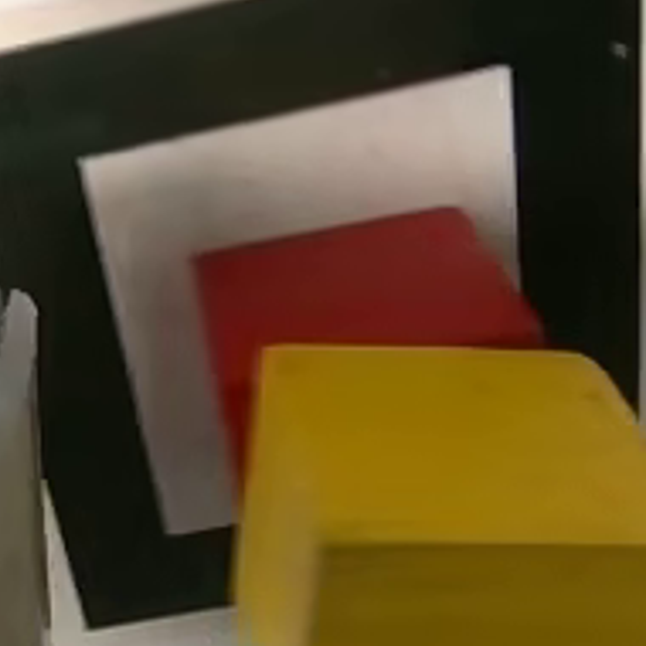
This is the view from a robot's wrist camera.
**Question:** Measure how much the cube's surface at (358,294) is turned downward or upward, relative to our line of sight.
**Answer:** 62 degrees upward

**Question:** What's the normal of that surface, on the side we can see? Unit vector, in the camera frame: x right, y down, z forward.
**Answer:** x=-0.08, y=-0.87, z=-0.48

